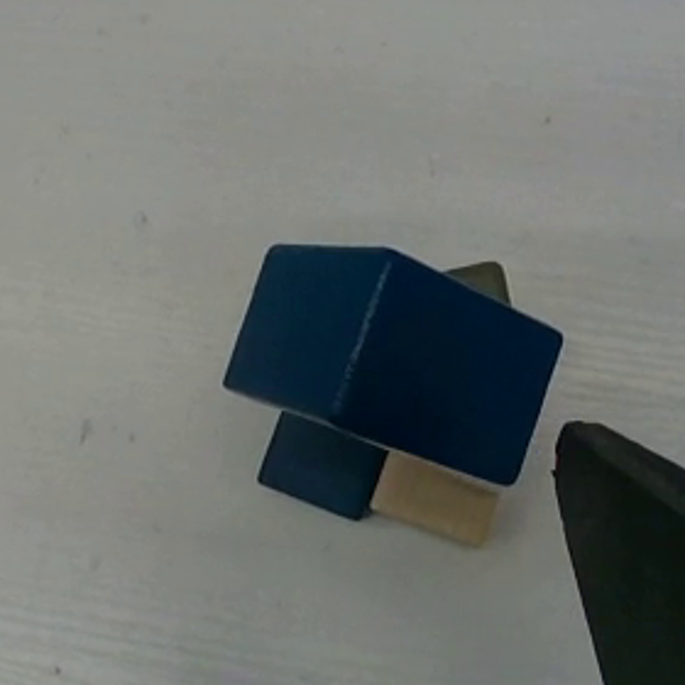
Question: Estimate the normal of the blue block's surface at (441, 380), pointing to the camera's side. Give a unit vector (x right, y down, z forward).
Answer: x=0.52, y=0.13, z=-0.85

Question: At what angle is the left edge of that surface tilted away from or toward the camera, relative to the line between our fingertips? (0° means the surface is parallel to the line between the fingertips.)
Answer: 28° toward.

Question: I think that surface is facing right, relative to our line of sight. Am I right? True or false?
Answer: True.

